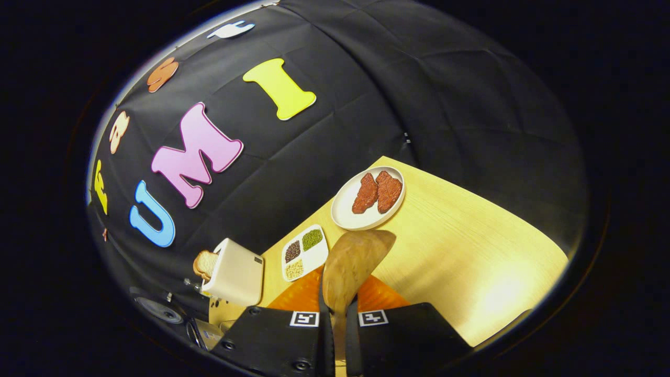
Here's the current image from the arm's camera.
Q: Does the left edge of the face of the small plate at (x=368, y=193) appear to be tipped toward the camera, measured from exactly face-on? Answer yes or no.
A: No.
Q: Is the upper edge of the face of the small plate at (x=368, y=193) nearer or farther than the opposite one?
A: Farther.
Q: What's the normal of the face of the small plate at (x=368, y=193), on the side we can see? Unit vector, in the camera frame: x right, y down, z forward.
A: [-0.67, -0.59, -0.44]
